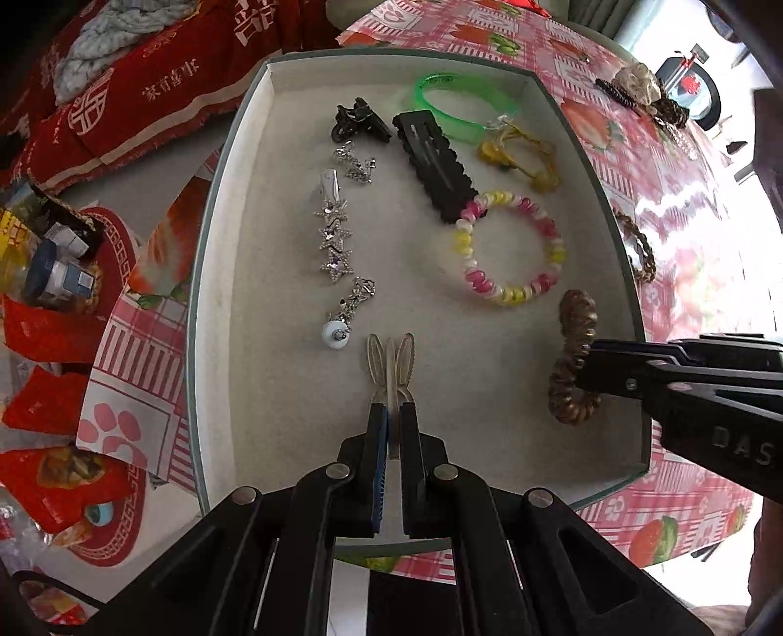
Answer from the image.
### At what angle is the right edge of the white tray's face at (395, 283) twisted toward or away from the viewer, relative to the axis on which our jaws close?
Away from the viewer by 2 degrees.

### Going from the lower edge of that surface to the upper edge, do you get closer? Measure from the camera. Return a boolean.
False

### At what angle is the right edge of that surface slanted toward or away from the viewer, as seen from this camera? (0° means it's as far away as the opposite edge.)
Away from the viewer by 3 degrees.

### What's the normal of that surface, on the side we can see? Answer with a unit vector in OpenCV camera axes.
(0.04, -0.22, -0.97)

